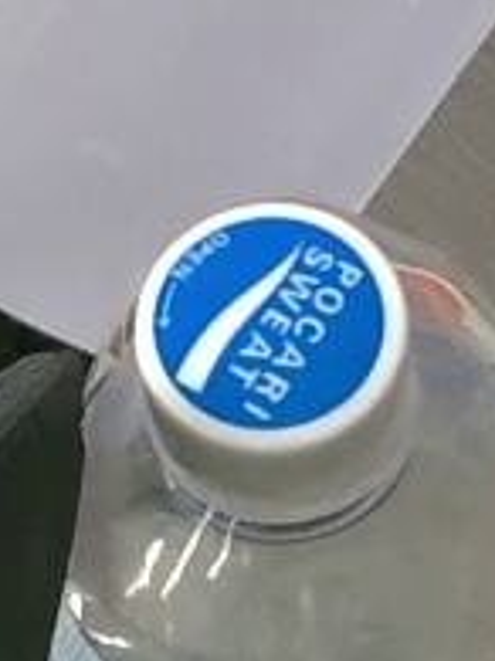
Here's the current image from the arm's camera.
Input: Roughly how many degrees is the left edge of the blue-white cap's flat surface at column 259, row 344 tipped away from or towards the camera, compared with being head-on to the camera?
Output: 6° away
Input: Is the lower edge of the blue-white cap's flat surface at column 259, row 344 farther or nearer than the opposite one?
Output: nearer
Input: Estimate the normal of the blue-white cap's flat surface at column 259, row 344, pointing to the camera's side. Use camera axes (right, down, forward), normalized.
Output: [-0.10, -0.29, -0.95]
